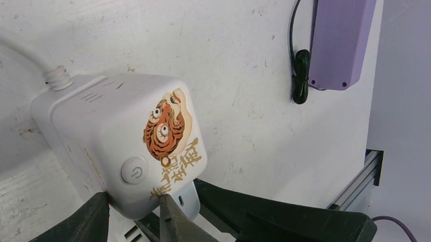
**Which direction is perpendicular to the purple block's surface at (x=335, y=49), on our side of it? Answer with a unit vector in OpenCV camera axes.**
(-0.57, 0.21, -0.79)

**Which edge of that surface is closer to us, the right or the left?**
right

